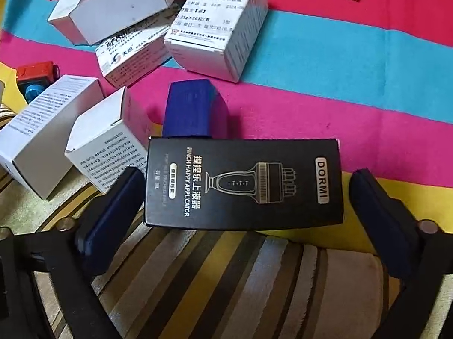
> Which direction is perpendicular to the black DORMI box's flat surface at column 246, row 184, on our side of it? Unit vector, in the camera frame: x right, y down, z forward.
[-0.02, -0.19, -0.98]
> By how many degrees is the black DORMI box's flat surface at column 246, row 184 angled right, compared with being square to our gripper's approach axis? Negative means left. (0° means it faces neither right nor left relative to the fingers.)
4
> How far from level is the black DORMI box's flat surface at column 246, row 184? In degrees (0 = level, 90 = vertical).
12°
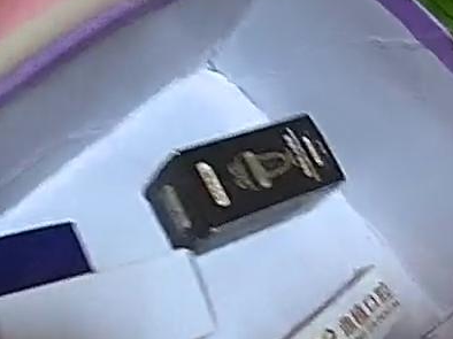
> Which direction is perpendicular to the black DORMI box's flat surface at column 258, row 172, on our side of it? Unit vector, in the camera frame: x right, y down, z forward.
[0.46, -0.42, -0.78]
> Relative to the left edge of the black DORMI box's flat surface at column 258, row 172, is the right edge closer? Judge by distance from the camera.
Nope
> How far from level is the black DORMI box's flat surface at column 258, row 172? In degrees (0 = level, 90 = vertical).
3°
